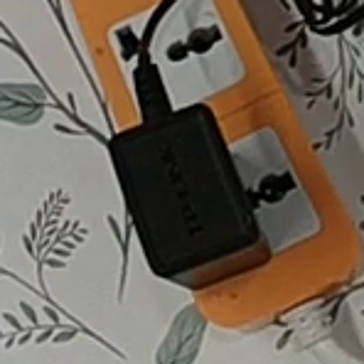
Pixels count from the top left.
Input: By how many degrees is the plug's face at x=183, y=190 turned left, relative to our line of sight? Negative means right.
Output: 12
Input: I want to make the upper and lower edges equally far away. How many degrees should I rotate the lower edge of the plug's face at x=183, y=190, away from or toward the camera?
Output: Turn it away from the camera by 9°
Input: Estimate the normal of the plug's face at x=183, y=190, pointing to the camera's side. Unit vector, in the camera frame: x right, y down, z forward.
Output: (-0.20, -0.17, -0.97)
